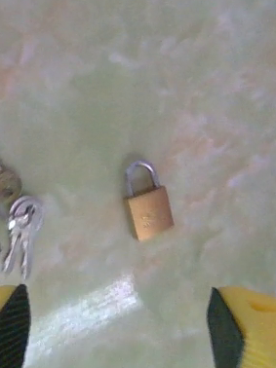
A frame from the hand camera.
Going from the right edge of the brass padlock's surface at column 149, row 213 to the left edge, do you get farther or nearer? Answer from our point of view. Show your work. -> Normal (right, down, forward): [0.49, 0.14, -0.86]
Result: nearer
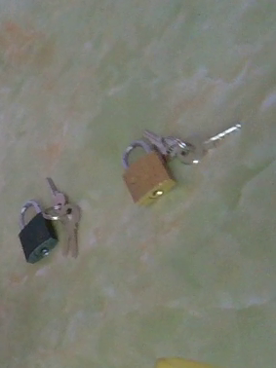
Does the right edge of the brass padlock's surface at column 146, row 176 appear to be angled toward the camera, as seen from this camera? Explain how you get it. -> Normal (right, down, forward): [-0.57, -0.29, -0.76]
Result: yep
